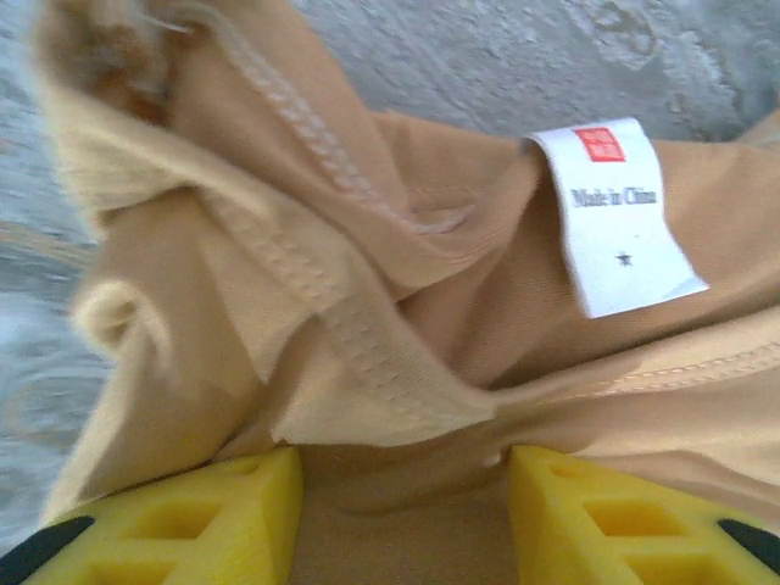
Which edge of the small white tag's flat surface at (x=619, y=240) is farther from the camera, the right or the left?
the right edge

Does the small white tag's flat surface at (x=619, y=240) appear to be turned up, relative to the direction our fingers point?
yes

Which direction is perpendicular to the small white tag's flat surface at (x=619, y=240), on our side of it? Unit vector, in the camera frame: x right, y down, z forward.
[0.23, -0.04, -0.97]

